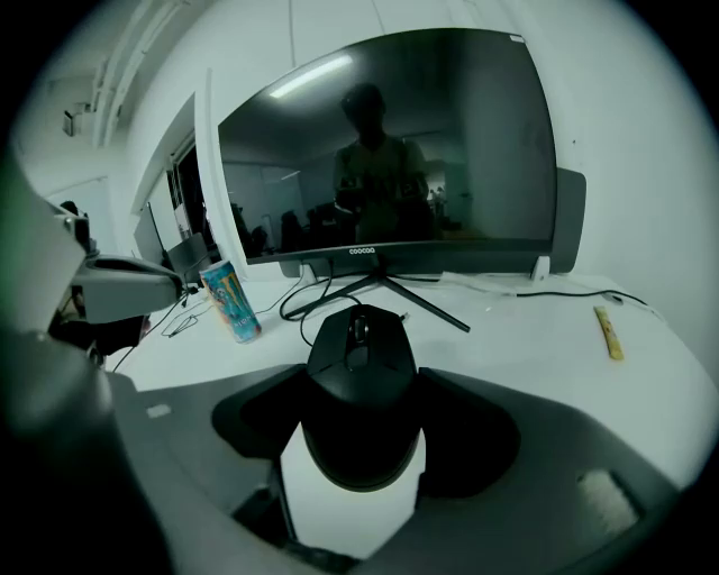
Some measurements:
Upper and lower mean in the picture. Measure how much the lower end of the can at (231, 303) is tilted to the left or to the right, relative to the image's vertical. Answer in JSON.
{"direction": "right", "degrees": 28}
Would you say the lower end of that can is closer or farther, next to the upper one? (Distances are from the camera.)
farther
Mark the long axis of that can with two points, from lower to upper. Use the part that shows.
(252, 339) and (213, 264)
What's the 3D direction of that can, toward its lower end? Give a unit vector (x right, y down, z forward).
[0.18, 0.88, 0.44]
